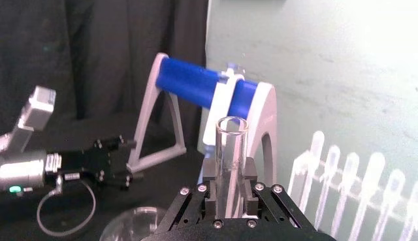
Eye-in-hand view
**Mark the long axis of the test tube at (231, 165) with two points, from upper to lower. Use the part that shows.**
(233, 117) and (228, 219)

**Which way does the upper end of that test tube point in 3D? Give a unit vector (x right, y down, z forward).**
[0.02, -0.92, -0.38]

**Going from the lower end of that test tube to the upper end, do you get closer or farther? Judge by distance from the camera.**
Closer.

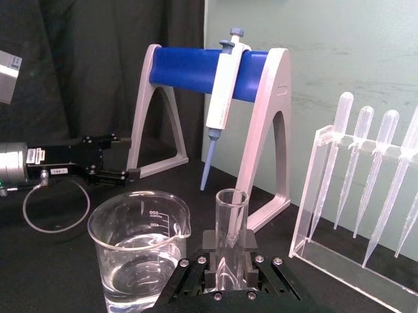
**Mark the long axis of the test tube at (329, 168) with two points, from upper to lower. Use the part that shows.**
(349, 92) and (309, 241)

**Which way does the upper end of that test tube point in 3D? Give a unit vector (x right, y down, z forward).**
[0.04, -0.91, -0.41]

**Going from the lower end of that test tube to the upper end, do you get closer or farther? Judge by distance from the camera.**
Closer.

